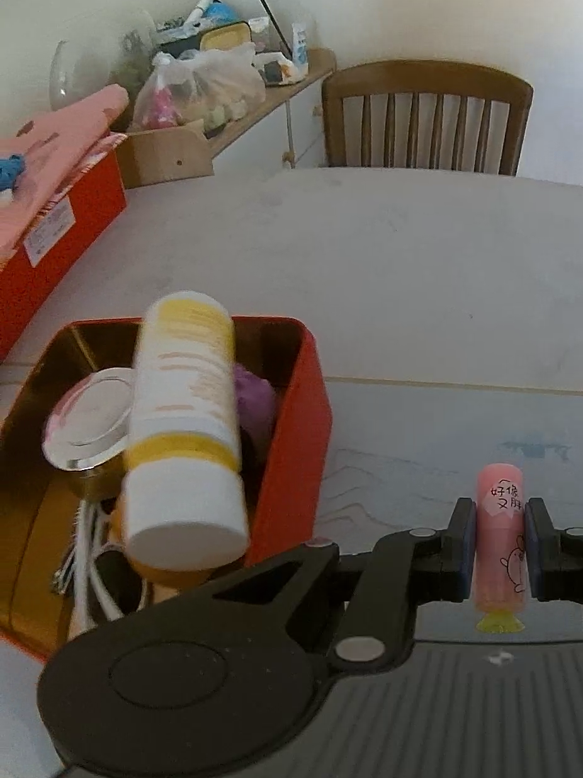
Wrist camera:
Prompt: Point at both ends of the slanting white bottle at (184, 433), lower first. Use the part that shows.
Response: (193, 574) and (194, 292)

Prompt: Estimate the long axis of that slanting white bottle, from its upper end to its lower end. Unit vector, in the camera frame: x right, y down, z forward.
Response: (0.10, 0.80, -0.59)

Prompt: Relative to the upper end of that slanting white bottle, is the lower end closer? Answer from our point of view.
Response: Yes.

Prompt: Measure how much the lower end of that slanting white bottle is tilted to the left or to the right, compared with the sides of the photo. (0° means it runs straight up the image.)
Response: 0 degrees.

